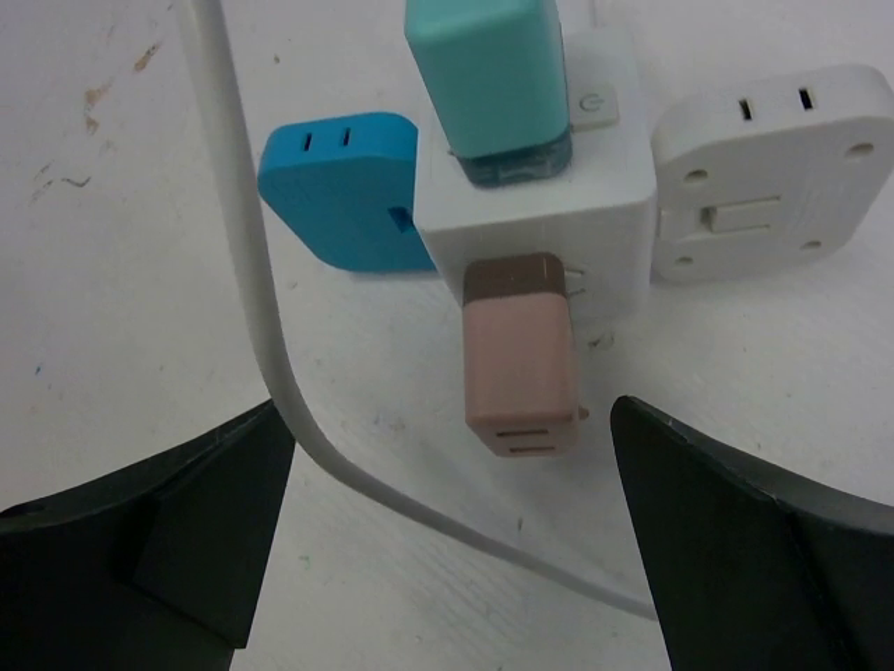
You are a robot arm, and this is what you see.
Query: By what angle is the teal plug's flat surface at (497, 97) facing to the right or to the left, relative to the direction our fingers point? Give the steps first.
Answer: Normal (right, down, forward): [-0.02, 0.89, -0.46]
Fingers: [0.01, -0.76, 0.65]
Result: left by 1°
